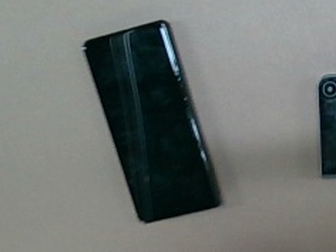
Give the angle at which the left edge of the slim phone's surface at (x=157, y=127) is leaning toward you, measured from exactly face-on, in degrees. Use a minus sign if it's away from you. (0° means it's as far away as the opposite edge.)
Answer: -18
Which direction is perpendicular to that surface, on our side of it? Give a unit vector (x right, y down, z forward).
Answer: [-0.29, 0.15, -0.94]
